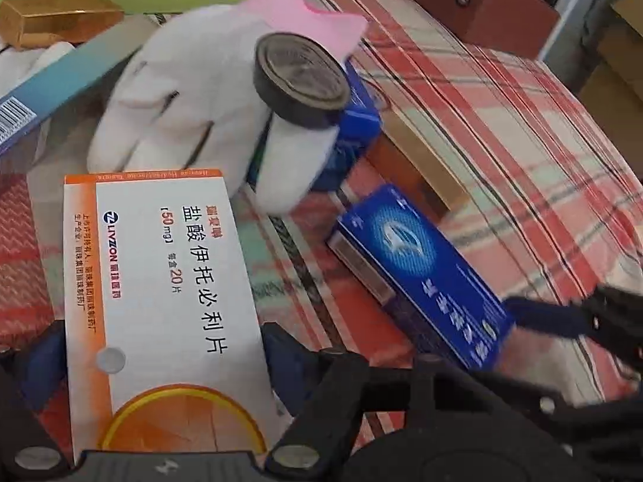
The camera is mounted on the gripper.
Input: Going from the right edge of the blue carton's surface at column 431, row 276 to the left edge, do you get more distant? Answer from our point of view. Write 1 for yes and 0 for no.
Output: 0
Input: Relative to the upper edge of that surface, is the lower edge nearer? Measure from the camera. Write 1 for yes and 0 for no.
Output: 1
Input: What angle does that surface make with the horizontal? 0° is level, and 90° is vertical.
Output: 1°.
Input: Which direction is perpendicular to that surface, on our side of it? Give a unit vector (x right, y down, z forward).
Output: [0.43, -0.56, -0.71]
